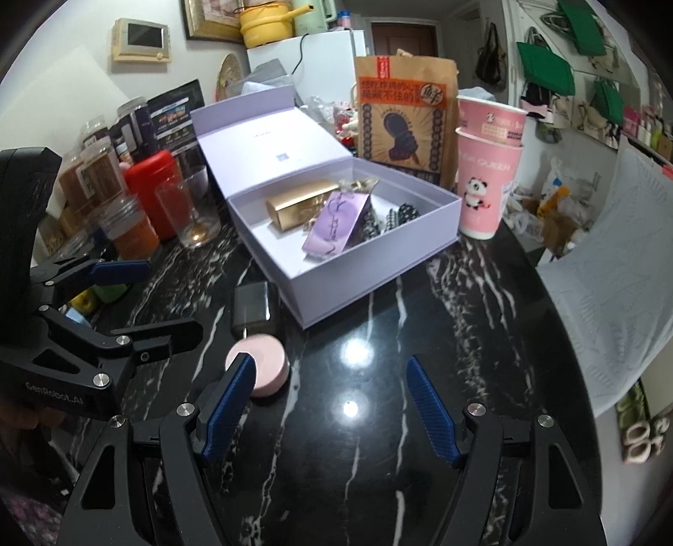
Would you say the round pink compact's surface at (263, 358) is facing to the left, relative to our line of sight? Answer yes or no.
yes
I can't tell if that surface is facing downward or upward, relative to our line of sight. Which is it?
up
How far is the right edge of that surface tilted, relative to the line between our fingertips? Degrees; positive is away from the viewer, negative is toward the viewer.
-7
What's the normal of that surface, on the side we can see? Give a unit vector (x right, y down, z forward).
[-0.10, -0.72, -0.69]
